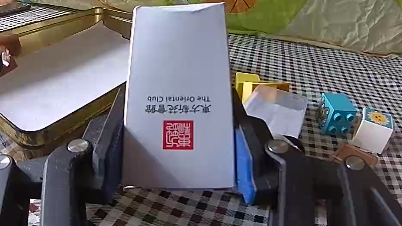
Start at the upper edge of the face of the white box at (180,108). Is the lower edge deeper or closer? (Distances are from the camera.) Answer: Closer.
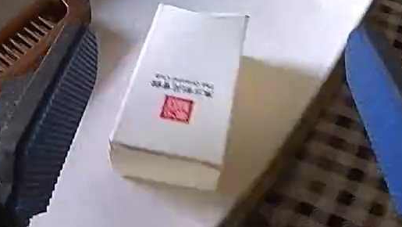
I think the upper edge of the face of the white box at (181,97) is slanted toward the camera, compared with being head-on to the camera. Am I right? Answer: No.
